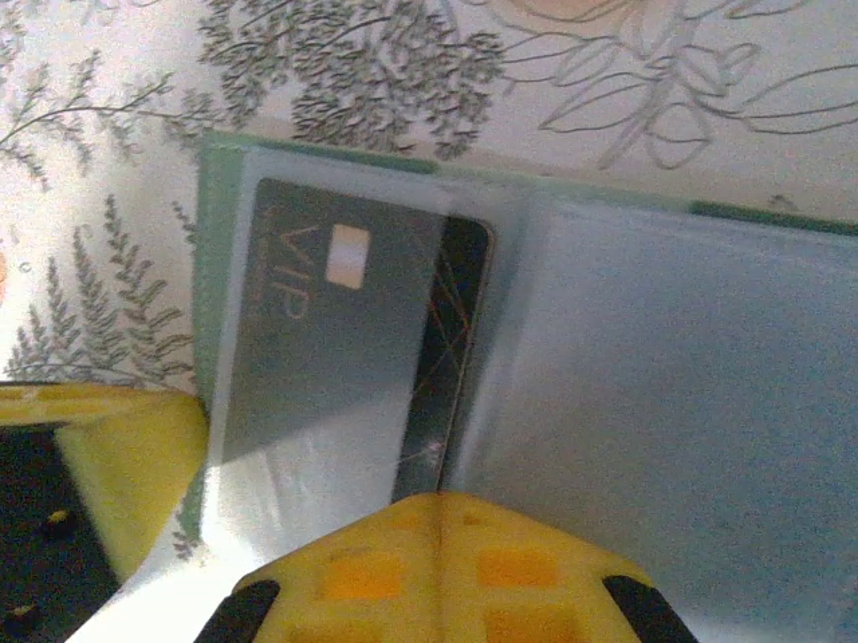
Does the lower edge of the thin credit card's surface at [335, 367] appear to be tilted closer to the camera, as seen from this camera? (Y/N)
N
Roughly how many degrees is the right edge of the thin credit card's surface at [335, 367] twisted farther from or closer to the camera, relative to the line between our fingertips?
28° closer
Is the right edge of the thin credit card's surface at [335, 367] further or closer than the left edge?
closer
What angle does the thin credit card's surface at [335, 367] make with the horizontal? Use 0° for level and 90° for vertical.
0°
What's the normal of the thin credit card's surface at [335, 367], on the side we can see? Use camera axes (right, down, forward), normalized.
[-0.48, 0.09, -0.88]
